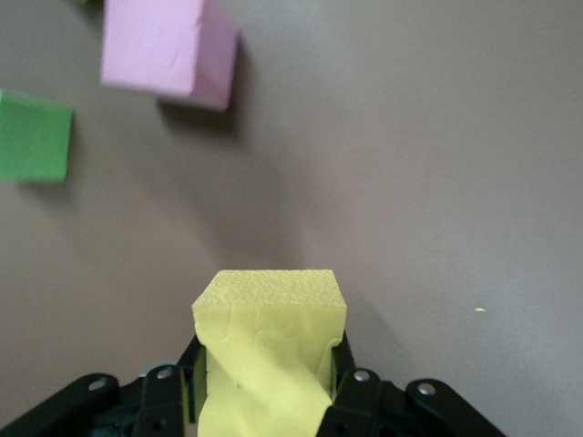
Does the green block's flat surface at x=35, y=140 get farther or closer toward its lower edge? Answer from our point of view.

Farther.

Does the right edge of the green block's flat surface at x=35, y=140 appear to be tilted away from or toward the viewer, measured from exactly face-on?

Away from the viewer.

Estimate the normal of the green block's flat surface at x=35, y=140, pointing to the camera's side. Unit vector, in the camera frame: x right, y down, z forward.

x=0.94, y=0.25, z=-0.21

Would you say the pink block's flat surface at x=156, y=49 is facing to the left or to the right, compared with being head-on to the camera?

To the left.

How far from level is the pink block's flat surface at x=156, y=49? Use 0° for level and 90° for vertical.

0 degrees.

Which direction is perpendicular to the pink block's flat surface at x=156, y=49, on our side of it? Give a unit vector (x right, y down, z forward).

x=-0.20, y=0.13, z=-0.97

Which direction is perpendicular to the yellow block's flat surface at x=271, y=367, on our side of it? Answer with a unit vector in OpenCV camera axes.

x=0.00, y=0.07, z=-1.00

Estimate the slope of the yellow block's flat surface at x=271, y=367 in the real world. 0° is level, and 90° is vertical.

13 degrees.

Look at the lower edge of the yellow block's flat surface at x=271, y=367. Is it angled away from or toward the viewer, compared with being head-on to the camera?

Away from the viewer.

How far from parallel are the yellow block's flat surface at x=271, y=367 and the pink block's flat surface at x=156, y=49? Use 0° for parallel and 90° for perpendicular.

12 degrees.

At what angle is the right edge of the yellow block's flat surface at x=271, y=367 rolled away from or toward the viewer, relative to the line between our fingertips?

1 degree away from the viewer.

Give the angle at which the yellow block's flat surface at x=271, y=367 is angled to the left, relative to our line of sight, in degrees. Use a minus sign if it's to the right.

3

